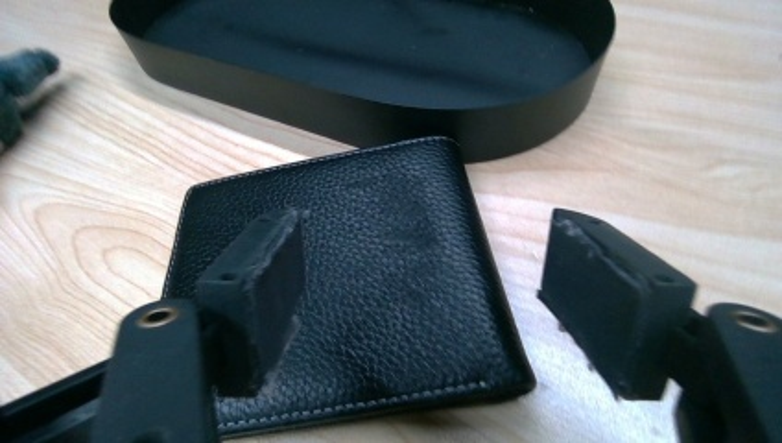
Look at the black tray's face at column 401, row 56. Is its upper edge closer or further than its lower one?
Further.
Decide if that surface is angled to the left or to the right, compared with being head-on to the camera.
Left.
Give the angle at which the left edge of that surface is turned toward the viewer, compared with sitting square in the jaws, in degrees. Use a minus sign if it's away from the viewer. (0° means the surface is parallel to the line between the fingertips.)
-6
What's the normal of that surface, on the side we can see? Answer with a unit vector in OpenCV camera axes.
x=-0.09, y=-0.59, z=-0.80
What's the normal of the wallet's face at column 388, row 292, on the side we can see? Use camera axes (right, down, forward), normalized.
x=-0.14, y=-0.54, z=-0.83
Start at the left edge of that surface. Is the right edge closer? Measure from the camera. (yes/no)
Yes.
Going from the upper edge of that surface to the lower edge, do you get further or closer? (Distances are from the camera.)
Closer.
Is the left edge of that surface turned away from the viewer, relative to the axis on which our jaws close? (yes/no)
Yes.
